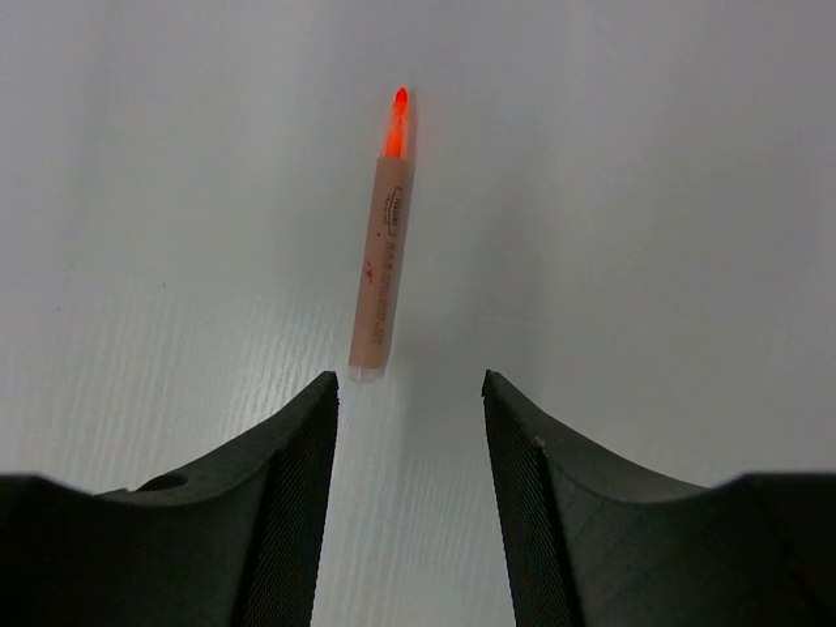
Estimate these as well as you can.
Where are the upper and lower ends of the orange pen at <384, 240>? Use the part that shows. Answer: <404, 88> and <365, 382>
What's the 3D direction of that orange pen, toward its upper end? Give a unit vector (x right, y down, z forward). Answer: x=0.13, y=-0.99, z=-0.03
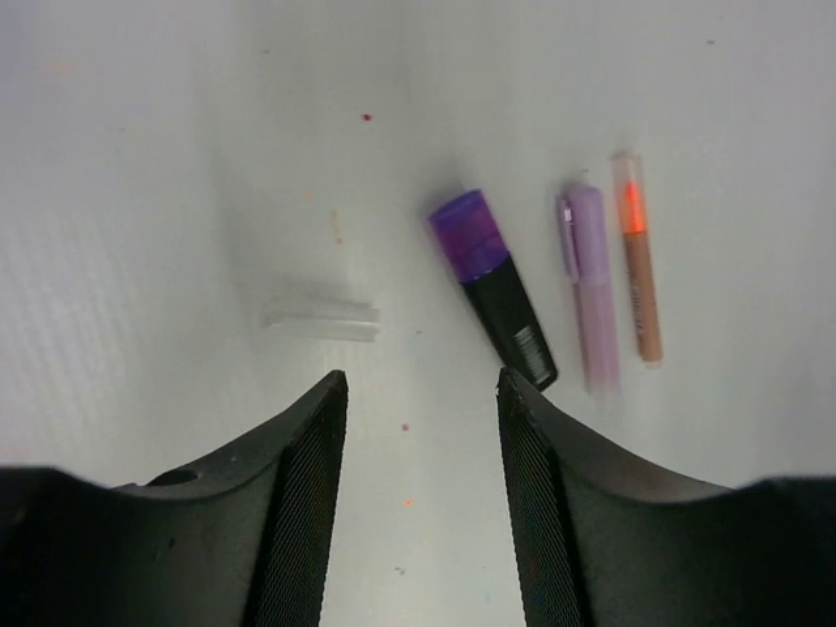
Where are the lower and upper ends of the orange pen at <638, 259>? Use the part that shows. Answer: <651, 364> and <624, 152>
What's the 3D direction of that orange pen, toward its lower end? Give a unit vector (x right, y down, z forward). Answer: x=0.25, y=0.93, z=0.29
